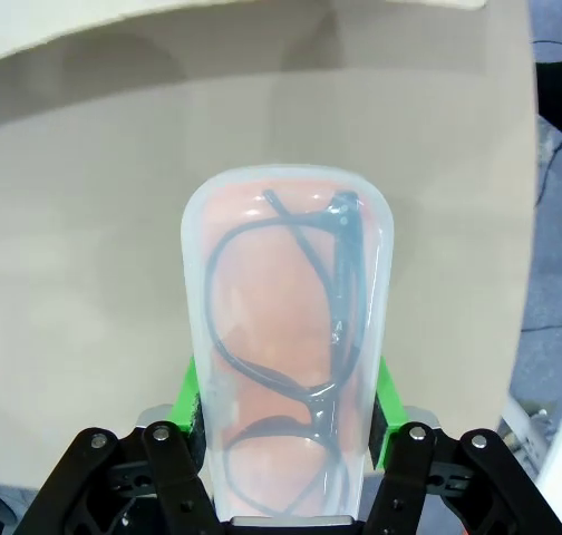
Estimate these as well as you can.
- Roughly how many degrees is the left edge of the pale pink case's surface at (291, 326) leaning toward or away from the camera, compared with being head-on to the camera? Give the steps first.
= Normal (right, down, forward): [0.00, 0.18, -0.98]
Result: 1 deg toward.
